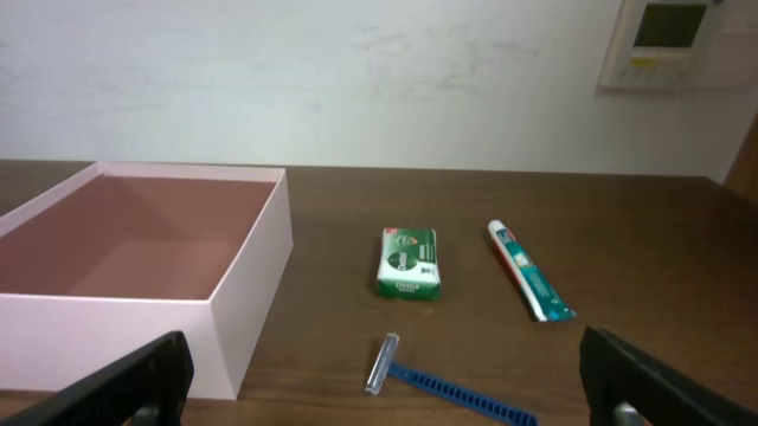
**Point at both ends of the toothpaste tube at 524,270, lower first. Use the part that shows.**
559,325 and 492,220

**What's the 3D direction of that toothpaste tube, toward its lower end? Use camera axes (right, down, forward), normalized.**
(0.14, 0.57, -0.81)

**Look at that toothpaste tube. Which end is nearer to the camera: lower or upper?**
The lower end

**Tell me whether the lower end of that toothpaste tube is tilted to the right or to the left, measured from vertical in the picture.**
To the right

